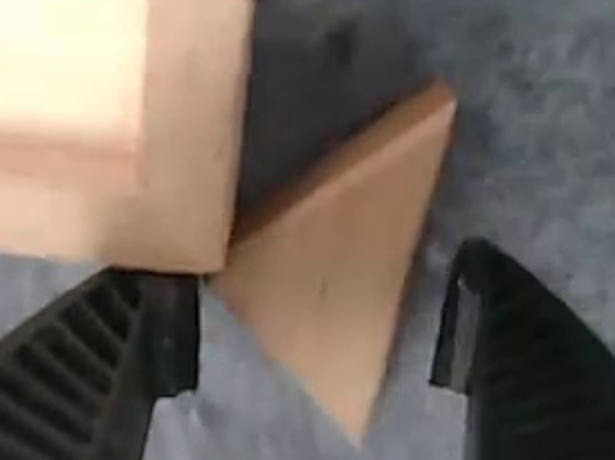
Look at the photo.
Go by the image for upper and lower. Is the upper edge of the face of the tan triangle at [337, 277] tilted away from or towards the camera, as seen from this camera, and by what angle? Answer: 33 degrees towards
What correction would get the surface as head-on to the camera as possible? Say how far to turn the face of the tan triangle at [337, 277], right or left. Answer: turn it 1 degree left
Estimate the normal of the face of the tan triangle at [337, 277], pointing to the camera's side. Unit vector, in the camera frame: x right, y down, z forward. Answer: (0.00, 0.51, -0.86)
